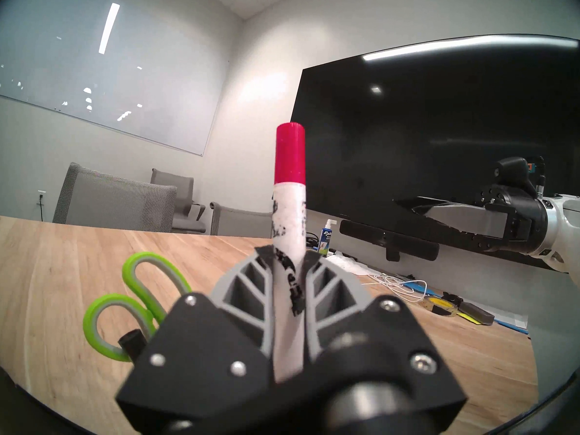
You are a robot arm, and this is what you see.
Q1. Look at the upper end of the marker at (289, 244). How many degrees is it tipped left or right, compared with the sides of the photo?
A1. 0 degrees

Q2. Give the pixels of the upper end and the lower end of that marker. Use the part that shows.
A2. (290, 122) and (289, 382)

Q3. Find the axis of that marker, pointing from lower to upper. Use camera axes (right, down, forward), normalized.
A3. (0.00, -0.99, 0.15)

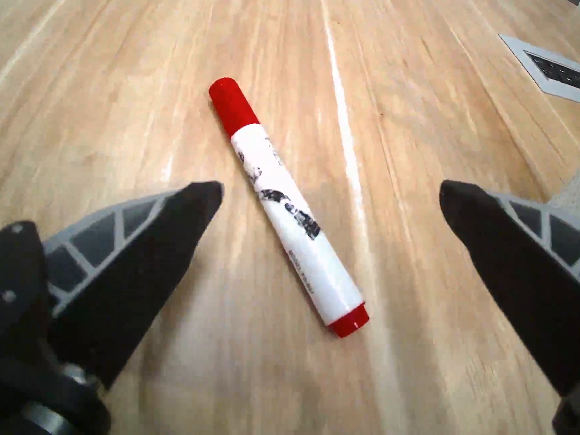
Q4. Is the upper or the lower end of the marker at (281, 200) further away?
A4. the upper end

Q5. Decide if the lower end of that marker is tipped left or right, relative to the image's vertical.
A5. right

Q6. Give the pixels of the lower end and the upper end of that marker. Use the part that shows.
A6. (355, 330) and (218, 79)

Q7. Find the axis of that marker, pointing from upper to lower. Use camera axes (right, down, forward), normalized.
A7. (0.47, 0.84, -0.27)

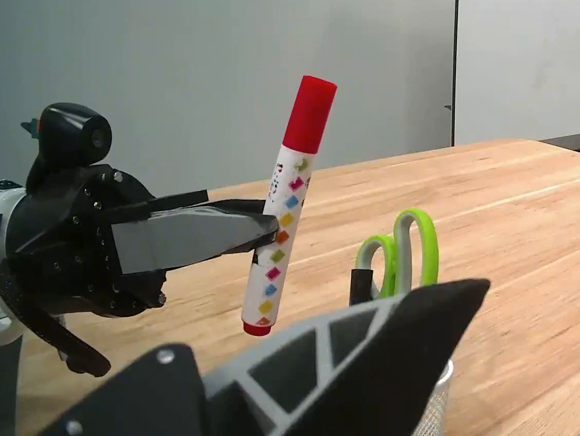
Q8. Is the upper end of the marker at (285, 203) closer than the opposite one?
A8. yes

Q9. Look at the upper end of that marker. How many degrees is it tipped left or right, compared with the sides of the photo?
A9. 14 degrees right

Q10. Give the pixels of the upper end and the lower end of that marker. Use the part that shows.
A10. (320, 78) and (257, 336)

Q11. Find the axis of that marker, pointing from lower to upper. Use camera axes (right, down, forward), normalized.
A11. (0.21, -0.93, -0.30)

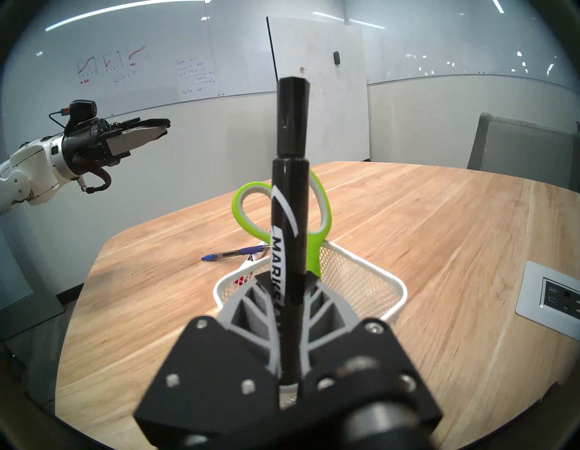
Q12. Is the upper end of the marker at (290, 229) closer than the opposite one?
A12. yes

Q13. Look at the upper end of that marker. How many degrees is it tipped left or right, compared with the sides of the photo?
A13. 1 degree right

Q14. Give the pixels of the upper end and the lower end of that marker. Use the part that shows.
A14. (292, 77) and (287, 385)

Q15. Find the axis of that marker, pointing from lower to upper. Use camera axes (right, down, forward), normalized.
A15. (0.01, -0.98, -0.22)

